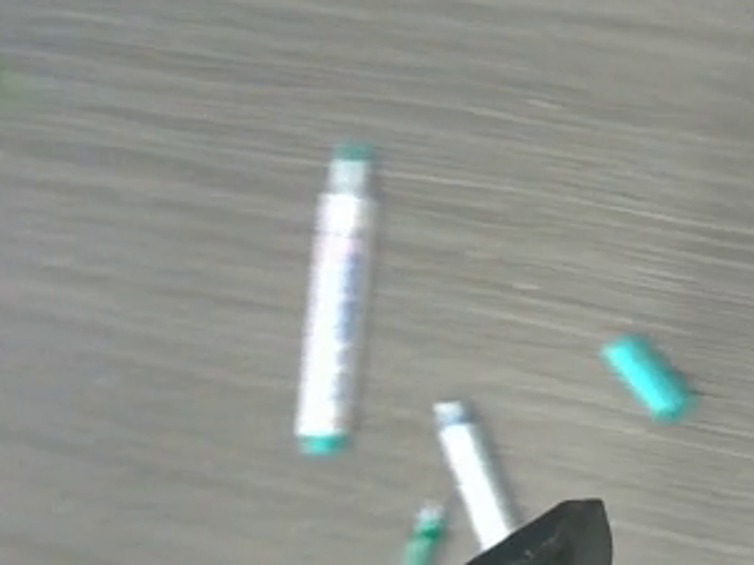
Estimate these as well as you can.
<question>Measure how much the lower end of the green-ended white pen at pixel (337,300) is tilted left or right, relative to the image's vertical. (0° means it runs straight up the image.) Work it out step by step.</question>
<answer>Ends: lower (319,454); upper (356,144)
Result: 7 degrees left</answer>
